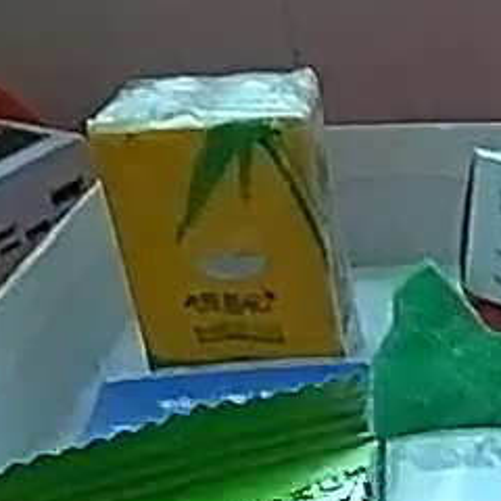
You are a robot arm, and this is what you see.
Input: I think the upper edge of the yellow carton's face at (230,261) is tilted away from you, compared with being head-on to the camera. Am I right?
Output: no
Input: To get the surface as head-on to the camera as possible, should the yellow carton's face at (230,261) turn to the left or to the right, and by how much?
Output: turn it to the right by 20°
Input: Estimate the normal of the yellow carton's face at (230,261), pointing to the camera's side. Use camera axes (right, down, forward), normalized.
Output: (-0.28, 0.52, -0.81)
